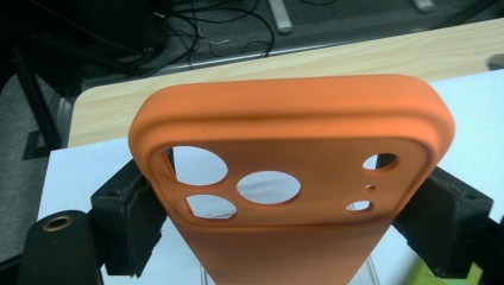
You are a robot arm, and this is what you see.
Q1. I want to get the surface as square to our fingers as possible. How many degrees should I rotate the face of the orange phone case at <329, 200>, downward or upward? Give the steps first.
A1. Normal (right, down, forward): [-0.02, 0.68, -0.73]
Fingers: [0.00, -0.32, 0.95]
Result: turn it upward by 24 degrees

